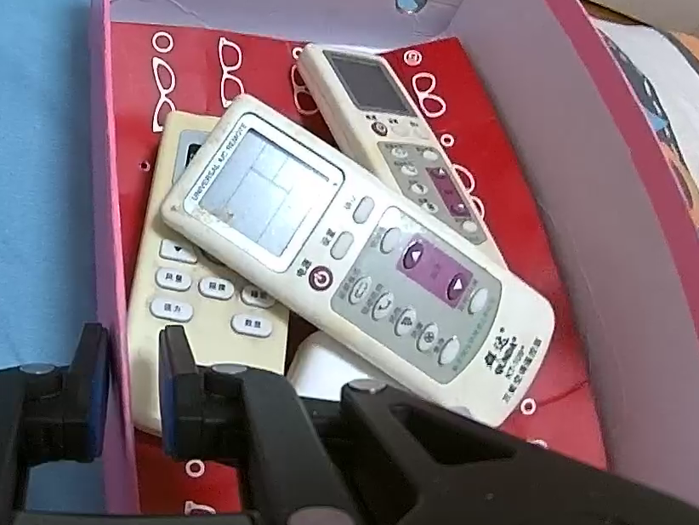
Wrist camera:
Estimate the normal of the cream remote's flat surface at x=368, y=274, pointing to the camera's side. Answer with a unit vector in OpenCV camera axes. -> x=0.22, y=-0.12, z=-0.97
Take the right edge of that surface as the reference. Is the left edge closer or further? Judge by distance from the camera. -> closer
